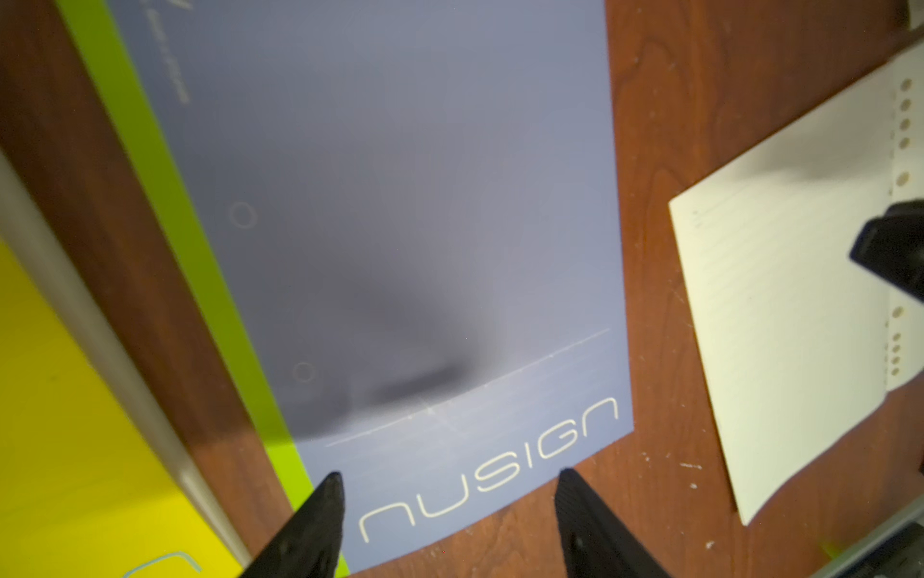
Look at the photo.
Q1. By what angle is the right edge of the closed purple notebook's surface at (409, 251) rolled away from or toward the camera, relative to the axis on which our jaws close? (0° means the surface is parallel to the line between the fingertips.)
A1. away from the camera by 17 degrees

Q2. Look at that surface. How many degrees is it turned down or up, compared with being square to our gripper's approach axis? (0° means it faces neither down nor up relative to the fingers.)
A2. up by 12 degrees

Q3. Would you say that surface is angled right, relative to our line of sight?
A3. yes

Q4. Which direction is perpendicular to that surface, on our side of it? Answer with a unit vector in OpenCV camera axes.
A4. x=0.32, y=0.22, z=-0.92

